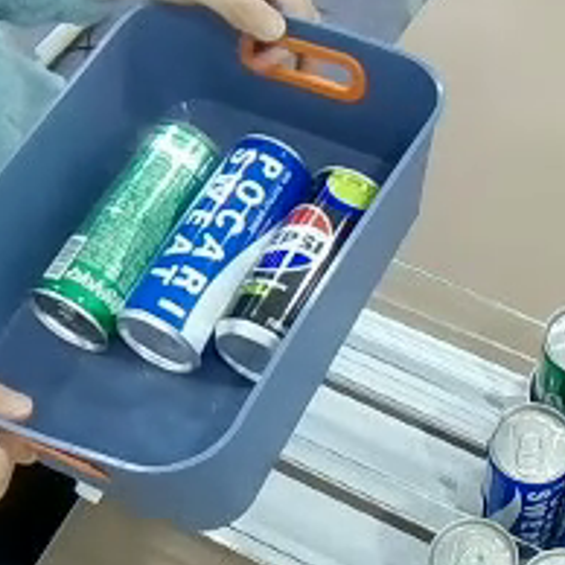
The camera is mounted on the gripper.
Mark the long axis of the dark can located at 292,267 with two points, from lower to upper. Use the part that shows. 229,365 and 357,170
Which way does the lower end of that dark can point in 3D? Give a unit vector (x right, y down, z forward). x=-0.48, y=0.74, z=-0.46
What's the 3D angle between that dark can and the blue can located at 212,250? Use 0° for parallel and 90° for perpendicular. 5°
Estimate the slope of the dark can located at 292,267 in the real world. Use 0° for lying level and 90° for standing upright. 1°
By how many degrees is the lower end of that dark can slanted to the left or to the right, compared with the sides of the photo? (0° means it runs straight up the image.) left by 33°
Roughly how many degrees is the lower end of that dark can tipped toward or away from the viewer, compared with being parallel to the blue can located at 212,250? toward by 4°
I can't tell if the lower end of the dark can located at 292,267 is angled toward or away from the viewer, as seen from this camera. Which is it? toward
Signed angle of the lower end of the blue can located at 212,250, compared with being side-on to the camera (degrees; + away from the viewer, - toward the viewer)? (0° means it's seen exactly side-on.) -23
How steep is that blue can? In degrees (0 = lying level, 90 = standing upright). 4°
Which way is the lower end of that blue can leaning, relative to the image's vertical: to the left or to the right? left
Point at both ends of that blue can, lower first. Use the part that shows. 144,359 and 283,143
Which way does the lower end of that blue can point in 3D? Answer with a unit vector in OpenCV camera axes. x=-0.47, y=0.79, z=-0.39
